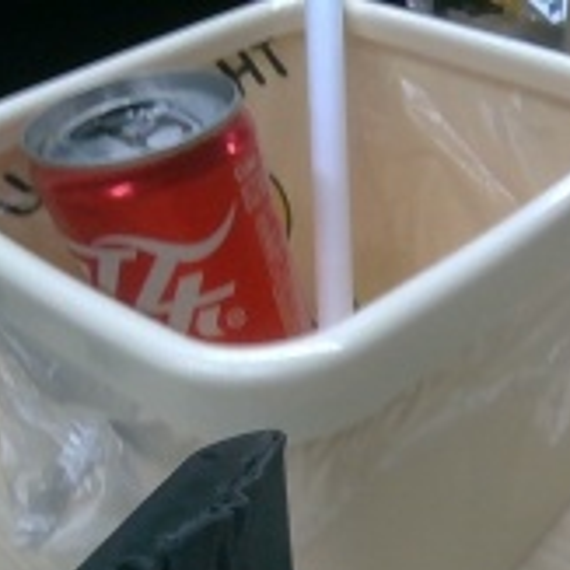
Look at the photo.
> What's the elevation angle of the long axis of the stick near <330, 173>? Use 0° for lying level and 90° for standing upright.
45 degrees.
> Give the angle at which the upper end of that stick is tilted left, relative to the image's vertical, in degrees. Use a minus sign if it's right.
3
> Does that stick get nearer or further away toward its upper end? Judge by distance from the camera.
Further away.
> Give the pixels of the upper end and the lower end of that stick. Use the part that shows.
<322, 0> and <338, 326>
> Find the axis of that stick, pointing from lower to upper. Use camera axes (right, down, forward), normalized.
(-0.03, -0.99, 0.14)
